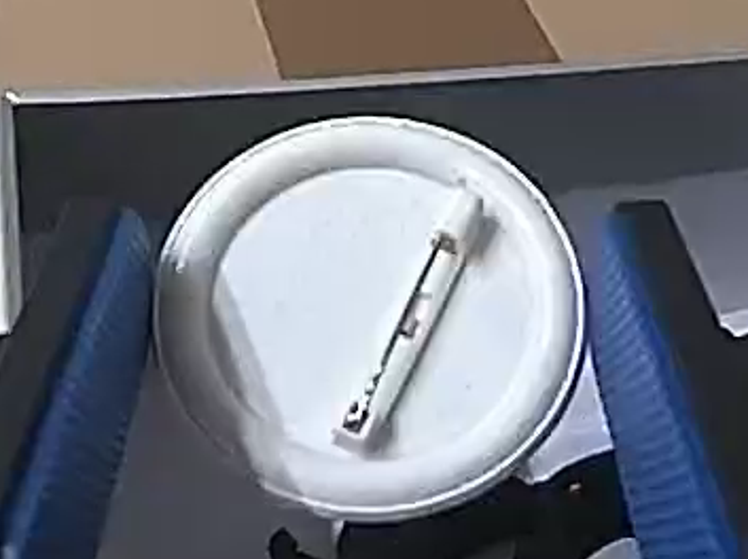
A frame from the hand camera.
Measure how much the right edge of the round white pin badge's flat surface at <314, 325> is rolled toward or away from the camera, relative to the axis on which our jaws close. toward the camera by 2°
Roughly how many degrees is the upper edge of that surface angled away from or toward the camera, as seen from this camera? away from the camera by 18°
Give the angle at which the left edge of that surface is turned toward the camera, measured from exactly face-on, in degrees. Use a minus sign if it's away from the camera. -3
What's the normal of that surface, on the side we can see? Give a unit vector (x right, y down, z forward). (-0.01, -0.34, -0.94)
